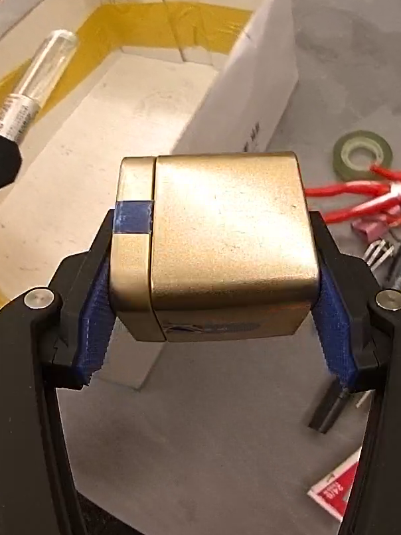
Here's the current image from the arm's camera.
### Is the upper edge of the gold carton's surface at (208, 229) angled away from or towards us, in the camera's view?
away

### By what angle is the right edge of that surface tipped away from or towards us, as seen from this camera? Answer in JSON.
{"direction": "towards", "degrees": 2}

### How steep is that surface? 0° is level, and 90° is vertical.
10 degrees

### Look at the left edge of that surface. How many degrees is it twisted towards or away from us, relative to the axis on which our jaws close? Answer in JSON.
{"direction": "away", "degrees": 2}

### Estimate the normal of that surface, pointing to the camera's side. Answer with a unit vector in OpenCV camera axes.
(-0.05, -0.37, -0.93)

